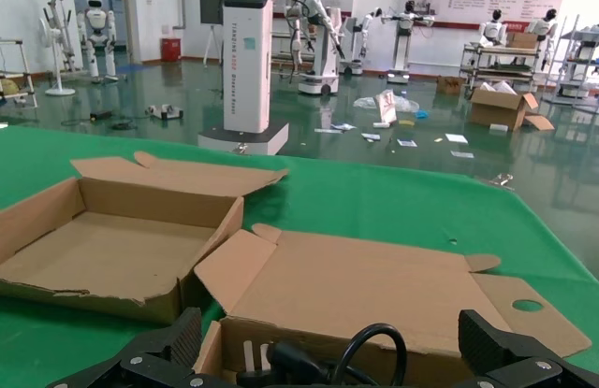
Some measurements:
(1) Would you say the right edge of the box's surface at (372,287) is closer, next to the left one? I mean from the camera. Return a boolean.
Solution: False
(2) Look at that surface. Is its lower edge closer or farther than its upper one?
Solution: Closer.
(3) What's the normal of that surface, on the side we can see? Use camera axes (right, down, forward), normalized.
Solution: (0.07, -0.97, -0.22)
